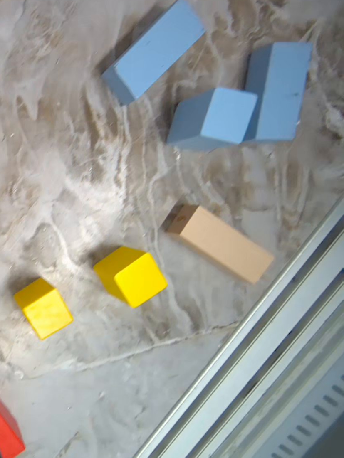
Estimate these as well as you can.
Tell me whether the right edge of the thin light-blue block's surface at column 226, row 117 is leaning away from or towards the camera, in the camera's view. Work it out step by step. Normal (right, down, forward): [0.65, 0.09, -0.75]
Result: away
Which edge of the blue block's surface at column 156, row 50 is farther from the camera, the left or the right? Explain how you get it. Normal (right, down, forward): [0.64, 0.11, -0.76]
Result: right
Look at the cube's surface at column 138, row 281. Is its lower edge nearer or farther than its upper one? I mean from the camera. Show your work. Normal (right, down, forward): [0.65, 0.11, -0.75]
Result: farther
